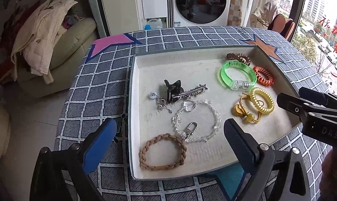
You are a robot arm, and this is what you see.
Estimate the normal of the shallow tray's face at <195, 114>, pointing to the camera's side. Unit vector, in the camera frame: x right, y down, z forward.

(-0.04, -0.56, -0.83)

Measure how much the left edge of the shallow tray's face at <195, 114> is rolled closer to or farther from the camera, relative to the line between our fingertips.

3 degrees farther

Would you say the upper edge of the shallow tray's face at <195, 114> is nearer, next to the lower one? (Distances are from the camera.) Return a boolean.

false

